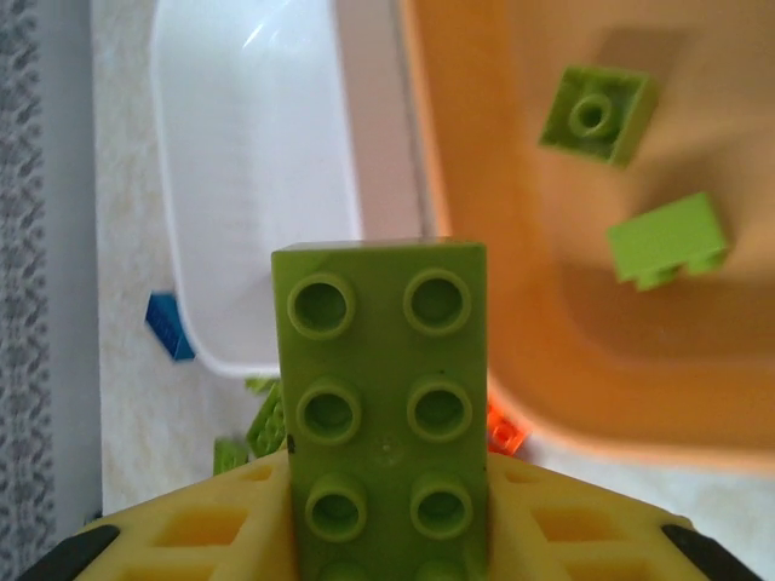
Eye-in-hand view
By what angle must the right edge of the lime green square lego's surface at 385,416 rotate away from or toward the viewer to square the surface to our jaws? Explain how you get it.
Normal (right, down, forward): [-0.05, 0.12, -0.99]
Line between the fingertips: [1.00, 0.00, 0.00]
Result: Turn it 3° away from the viewer.
